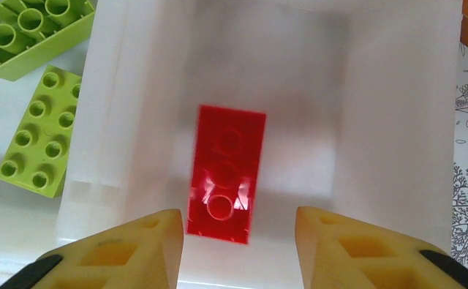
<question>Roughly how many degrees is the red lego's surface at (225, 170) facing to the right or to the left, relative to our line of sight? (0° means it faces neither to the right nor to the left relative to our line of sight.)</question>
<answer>2° left</answer>
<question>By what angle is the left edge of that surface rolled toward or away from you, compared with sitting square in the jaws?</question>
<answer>0°</answer>
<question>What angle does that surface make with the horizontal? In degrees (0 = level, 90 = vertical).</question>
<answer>4°</answer>
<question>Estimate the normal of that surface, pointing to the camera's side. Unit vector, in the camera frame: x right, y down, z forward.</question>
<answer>[0.00, -0.02, -1.00]</answer>
